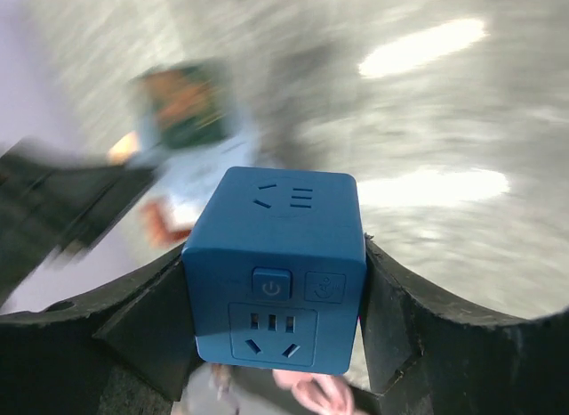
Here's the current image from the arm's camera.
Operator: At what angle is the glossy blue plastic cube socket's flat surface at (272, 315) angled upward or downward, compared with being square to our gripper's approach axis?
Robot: 25 degrees up.
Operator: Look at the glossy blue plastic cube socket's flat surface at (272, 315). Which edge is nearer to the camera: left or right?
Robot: Right.
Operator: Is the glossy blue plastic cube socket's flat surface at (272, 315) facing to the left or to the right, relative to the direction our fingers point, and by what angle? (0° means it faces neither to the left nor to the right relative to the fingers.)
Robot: 7 degrees left.
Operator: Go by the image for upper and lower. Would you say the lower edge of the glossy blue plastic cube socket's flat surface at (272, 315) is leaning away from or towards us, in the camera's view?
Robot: Away.
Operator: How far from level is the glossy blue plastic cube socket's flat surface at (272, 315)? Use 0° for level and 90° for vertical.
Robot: 34 degrees.
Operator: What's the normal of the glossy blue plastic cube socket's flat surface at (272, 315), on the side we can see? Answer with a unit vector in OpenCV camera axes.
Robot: [-0.14, 0.45, -0.88]
